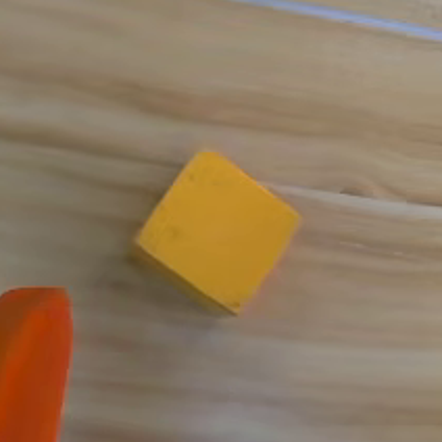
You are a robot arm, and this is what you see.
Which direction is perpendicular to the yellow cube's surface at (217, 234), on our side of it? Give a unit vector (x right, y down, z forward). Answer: [0.14, -0.13, -0.98]
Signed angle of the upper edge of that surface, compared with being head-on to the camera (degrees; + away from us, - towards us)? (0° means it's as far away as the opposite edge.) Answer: 6
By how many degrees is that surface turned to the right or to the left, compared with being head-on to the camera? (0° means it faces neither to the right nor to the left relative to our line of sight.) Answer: 8 degrees to the right.
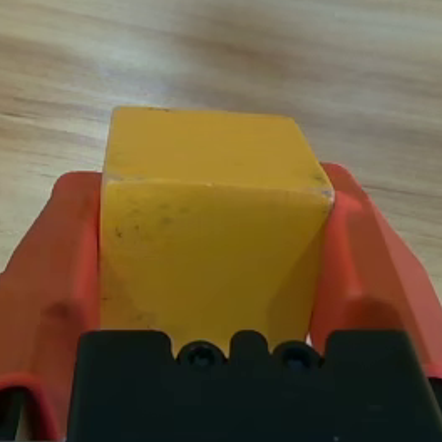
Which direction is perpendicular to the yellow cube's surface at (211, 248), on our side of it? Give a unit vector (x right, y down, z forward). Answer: [0.07, 0.51, -0.86]
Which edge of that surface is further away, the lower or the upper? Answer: The lower edge.
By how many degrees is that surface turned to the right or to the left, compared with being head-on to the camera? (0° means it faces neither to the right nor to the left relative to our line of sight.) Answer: 4 degrees to the right.
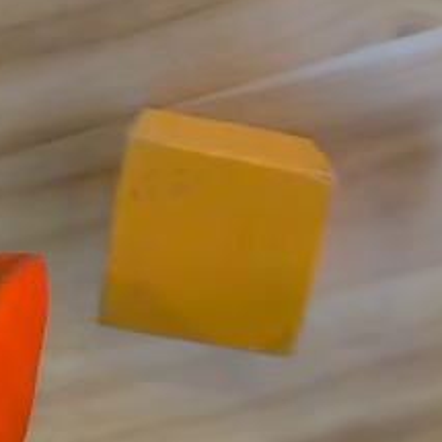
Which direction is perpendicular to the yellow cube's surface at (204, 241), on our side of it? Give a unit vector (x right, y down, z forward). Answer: [-0.02, 0.28, -0.96]
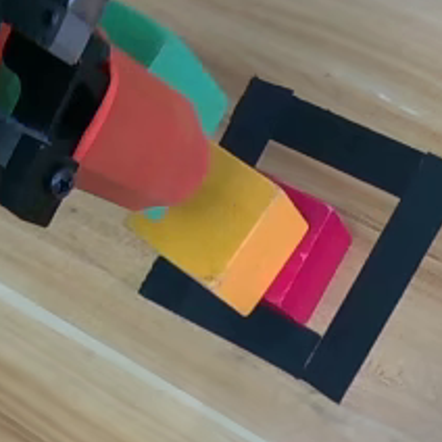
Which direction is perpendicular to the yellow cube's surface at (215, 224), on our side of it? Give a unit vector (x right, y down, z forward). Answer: [-0.32, -0.25, -0.92]
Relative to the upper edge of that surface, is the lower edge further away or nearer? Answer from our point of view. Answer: Nearer.
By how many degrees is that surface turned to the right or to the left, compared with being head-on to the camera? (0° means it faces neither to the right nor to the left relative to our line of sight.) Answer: 19 degrees to the left.
